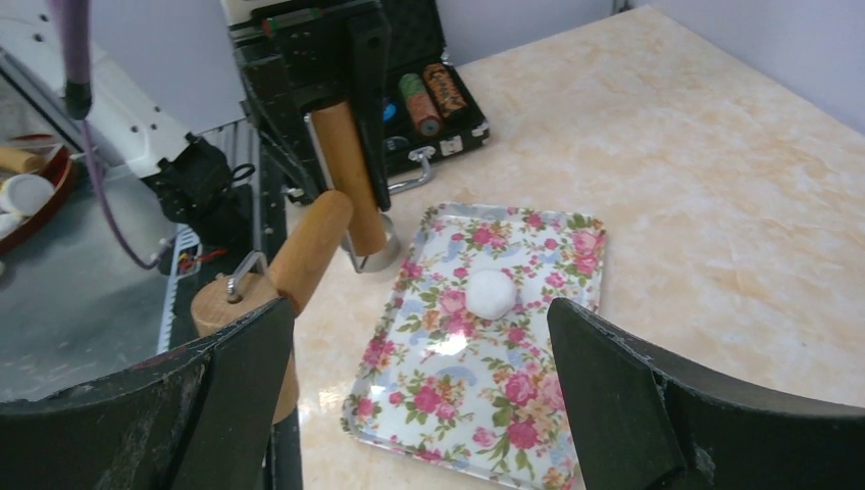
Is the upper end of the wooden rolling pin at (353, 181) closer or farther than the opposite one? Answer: closer
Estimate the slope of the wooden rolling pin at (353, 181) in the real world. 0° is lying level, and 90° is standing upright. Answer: 74 degrees
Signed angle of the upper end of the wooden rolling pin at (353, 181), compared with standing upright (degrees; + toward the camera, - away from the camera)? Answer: -16
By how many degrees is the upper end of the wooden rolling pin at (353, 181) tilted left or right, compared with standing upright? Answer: right by 5 degrees
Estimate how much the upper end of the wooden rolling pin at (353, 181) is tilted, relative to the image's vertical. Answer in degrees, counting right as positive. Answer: -19
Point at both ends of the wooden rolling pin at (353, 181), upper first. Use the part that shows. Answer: (327, 106) and (378, 252)
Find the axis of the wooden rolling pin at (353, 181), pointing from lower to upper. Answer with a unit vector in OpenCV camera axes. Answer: (-0.21, -0.82, -0.54)
